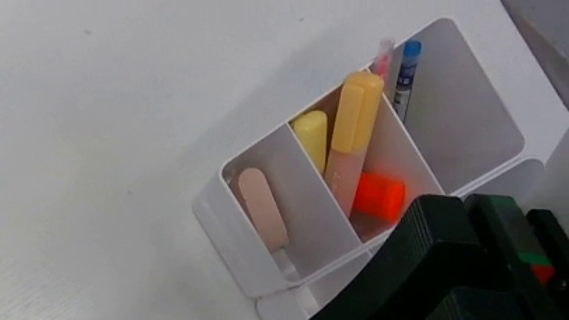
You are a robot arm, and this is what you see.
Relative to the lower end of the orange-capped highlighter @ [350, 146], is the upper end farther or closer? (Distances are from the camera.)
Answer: closer
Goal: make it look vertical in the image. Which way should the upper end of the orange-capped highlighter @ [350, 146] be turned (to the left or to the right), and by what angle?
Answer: turn it to the left by 10°
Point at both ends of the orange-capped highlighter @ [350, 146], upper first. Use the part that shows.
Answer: [363, 72] and [338, 214]
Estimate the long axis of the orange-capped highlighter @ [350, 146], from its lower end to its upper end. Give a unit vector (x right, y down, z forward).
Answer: x=0.05, y=-0.90, z=-0.44
